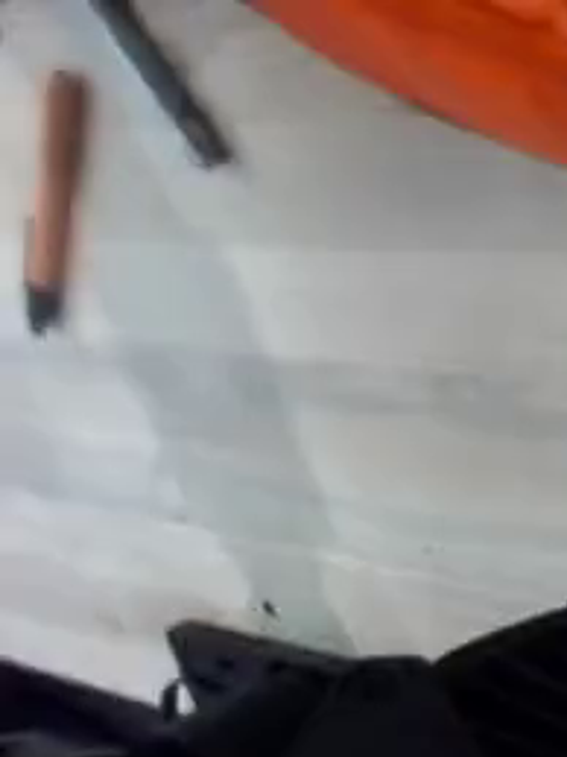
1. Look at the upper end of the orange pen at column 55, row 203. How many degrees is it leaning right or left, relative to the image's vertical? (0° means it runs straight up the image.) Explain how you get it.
Ends: upper column 70, row 71; lower column 39, row 332
Result: right by 7 degrees
